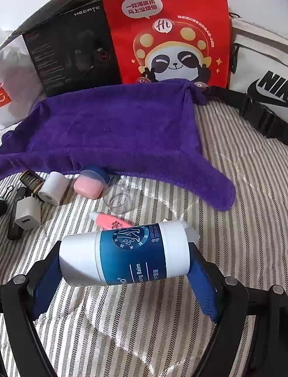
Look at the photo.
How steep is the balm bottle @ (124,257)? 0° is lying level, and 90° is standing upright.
3°
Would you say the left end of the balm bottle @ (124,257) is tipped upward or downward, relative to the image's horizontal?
Down
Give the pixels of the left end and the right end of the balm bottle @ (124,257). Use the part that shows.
(59,263) and (188,245)
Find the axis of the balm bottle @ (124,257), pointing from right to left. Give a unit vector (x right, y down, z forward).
(-0.98, 0.17, -0.07)
